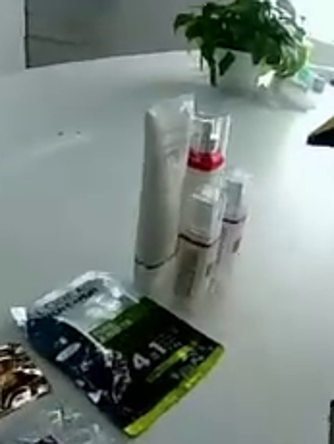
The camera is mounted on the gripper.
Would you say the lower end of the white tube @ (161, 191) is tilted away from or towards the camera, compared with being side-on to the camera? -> Away from the camera
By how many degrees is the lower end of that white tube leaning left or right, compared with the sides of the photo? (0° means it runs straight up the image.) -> Left by 6°
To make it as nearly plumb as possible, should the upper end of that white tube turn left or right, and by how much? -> 0°
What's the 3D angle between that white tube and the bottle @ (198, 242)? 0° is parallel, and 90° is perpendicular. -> 4°
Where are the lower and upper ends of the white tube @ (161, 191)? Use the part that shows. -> (148, 289) and (170, 93)
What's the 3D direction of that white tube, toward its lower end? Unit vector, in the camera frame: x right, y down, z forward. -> [-0.11, 0.86, 0.50]
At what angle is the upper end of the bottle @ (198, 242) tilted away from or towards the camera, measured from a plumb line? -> Away from the camera by 5°
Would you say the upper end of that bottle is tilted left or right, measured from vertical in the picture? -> Right
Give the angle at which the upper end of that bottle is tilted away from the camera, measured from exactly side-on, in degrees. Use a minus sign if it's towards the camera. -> -30
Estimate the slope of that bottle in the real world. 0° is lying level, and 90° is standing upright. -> 85°
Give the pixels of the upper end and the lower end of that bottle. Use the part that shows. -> (207, 185) and (189, 299)
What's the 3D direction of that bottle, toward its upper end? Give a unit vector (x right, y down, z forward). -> [0.10, -0.89, -0.45]
